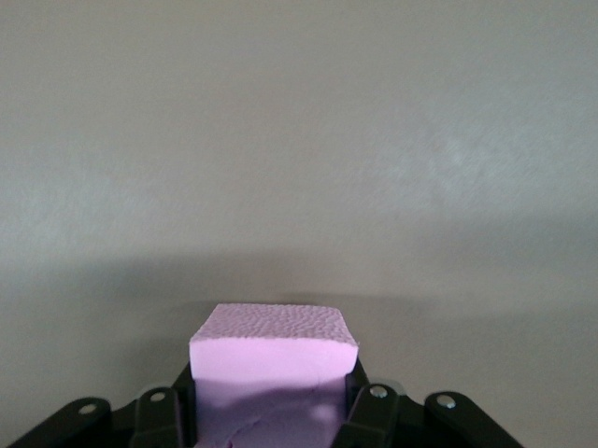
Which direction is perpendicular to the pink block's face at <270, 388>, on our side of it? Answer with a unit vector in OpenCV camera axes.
(0.03, -0.02, -1.00)
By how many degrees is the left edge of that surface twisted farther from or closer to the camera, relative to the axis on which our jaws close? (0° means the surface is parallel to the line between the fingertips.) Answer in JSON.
{"direction": "closer", "degrees": 2}
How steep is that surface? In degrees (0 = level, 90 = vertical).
5 deg
